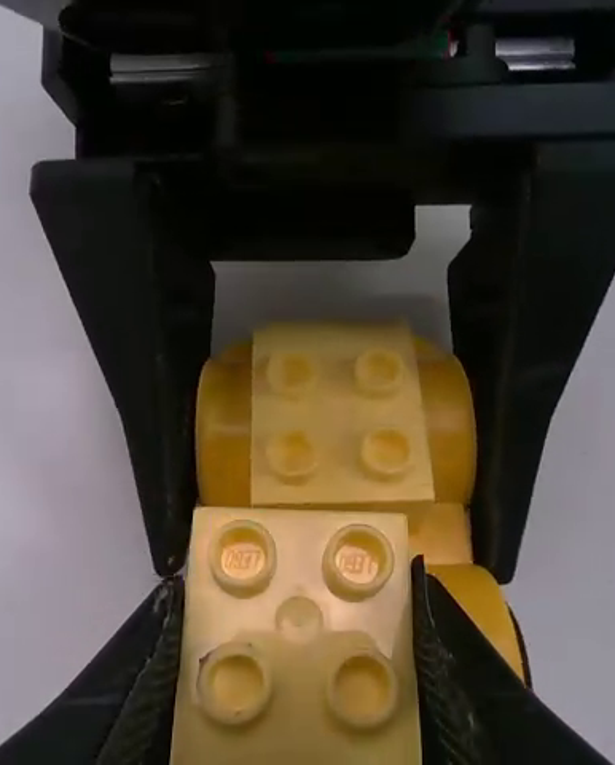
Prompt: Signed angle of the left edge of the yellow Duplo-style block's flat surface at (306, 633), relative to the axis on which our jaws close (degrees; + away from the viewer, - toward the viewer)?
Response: -1

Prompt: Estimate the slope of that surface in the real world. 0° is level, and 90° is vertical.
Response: 4°

